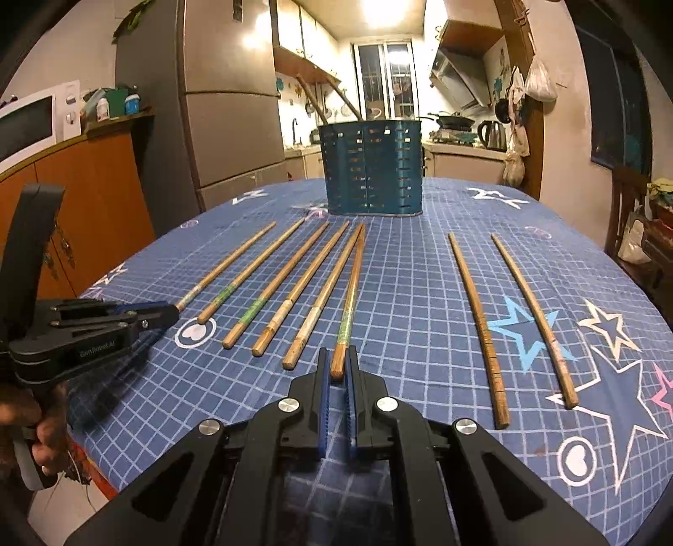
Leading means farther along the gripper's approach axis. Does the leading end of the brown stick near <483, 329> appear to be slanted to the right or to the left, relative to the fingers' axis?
right
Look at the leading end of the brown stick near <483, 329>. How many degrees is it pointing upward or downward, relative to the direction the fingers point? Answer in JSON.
{"direction": "up", "degrees": 18}
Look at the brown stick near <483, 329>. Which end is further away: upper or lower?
upper
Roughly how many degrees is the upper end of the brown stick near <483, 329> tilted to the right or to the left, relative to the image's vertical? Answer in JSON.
{"direction": "left", "degrees": 15}
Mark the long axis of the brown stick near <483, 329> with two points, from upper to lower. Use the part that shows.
<449, 233> and <503, 428>
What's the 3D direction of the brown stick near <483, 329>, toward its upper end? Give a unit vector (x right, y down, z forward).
(0.24, -0.49, 0.84)
